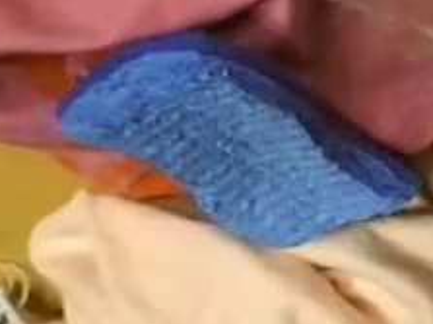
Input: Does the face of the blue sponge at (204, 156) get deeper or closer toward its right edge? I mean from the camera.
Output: closer
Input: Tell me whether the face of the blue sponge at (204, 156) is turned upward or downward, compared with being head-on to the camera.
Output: down
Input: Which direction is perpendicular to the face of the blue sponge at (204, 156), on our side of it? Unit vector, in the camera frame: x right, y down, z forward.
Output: [-0.08, 0.84, -0.54]
